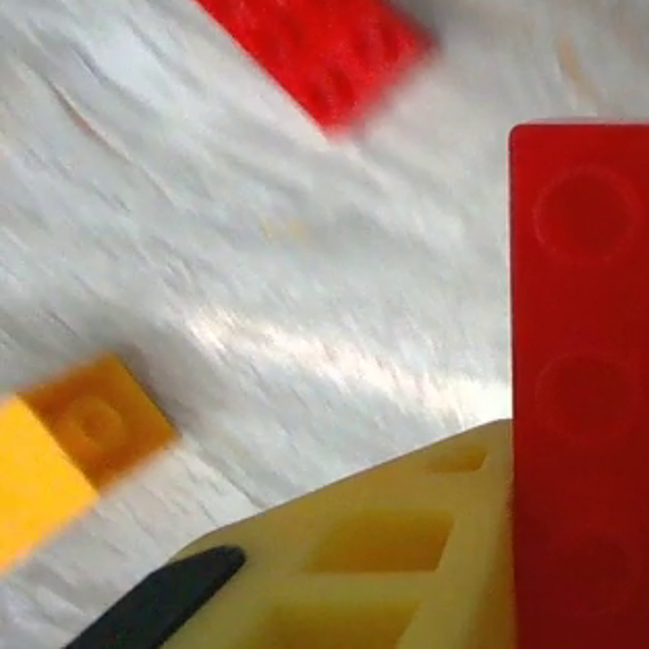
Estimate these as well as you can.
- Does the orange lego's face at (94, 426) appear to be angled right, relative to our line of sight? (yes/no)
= Yes.
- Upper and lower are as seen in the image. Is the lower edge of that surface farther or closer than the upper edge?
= Closer.
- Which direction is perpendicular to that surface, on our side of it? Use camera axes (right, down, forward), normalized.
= x=0.69, y=-0.52, z=-0.50
